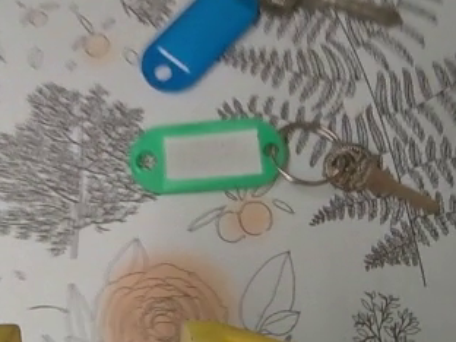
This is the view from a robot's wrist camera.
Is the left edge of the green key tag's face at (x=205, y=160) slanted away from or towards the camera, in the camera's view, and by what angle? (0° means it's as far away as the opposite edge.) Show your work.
Normal (right, down, forward): [-0.01, -0.18, -0.98]
Result: away from the camera by 3 degrees
